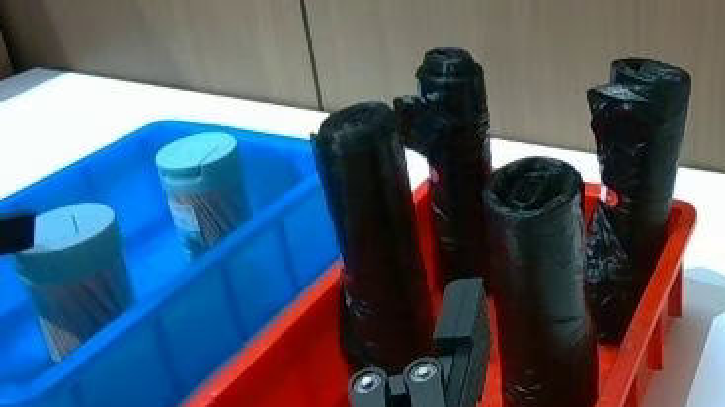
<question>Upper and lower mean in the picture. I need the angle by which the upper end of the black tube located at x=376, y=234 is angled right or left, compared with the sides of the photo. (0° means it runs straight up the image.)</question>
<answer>left by 8 deg</answer>
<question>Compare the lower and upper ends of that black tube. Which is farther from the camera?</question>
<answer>lower</answer>
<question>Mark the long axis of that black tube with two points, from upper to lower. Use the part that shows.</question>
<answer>x=359, y=103 and x=396, y=372</answer>
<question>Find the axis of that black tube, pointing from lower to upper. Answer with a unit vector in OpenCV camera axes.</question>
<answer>[-0.14, -0.88, -0.45]</answer>
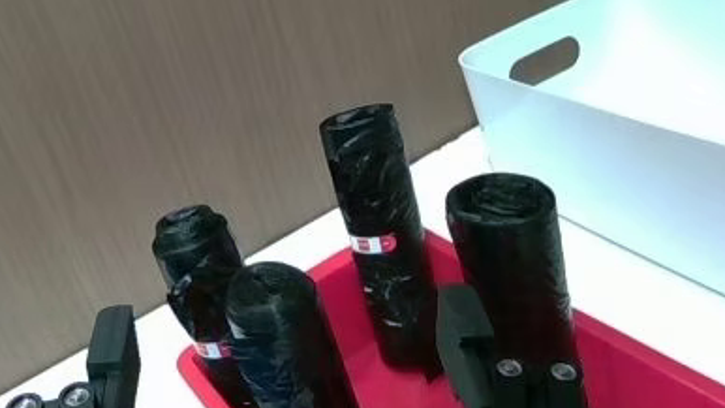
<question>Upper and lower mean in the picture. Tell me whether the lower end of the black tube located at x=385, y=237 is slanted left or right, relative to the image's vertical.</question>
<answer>right</answer>
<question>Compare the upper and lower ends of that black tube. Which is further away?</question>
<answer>lower</answer>
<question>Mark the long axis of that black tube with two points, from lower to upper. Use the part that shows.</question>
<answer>x=414, y=377 and x=358, y=108</answer>
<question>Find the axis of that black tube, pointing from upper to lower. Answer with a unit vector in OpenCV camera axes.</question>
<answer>[0.19, 0.91, 0.36]</answer>
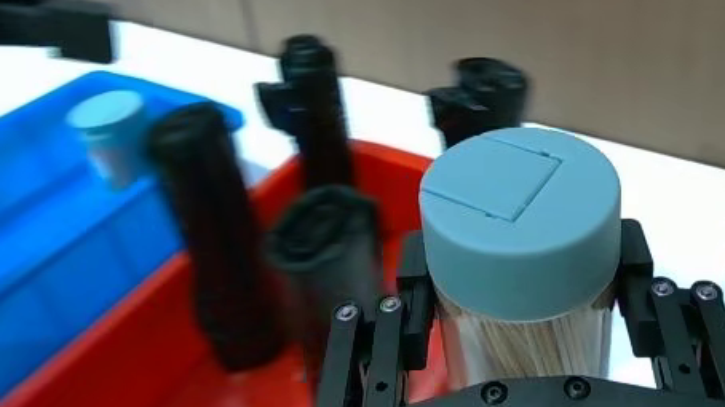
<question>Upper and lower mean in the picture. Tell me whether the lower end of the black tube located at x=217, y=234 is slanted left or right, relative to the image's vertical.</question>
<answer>right</answer>
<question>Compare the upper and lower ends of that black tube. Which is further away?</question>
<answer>lower</answer>
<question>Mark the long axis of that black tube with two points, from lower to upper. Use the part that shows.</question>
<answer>x=252, y=368 and x=185, y=107</answer>
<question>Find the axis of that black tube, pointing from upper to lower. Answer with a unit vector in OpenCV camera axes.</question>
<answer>[0.12, 0.78, 0.61]</answer>
